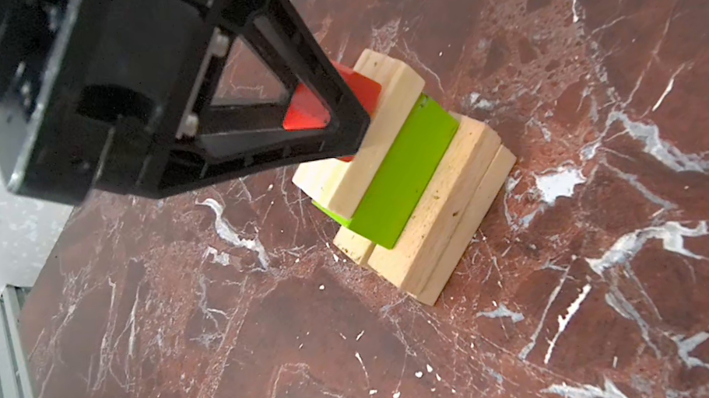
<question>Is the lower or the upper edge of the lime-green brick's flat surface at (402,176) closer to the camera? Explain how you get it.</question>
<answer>Normal (right, down, forward): [0.53, 0.34, -0.78]
Result: upper</answer>
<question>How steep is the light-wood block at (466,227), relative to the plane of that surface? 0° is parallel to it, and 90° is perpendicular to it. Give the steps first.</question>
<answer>Ends: upper (509,149); lower (424,304)
Axis, lower to upper (right, down, forward): [0.50, -0.86, -0.05]
Other normal: [0.53, 0.34, -0.78]
Result: 1°</answer>
